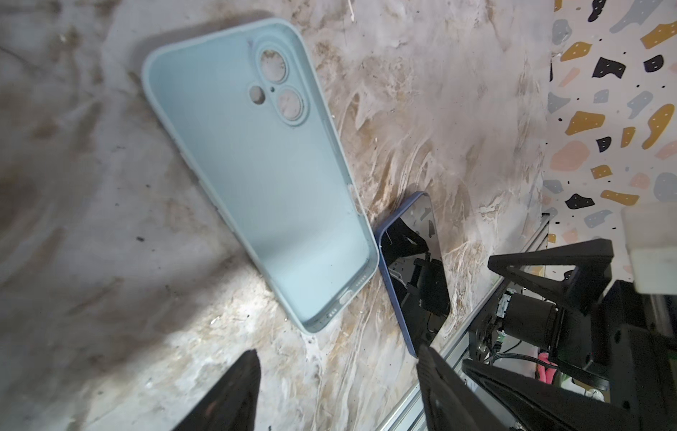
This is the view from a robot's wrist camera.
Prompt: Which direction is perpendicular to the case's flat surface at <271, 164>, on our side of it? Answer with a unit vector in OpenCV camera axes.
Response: (0.63, 0.09, -0.77)

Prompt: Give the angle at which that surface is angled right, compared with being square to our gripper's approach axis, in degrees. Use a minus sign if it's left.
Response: 40

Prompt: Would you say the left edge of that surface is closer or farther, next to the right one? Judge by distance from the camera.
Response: closer

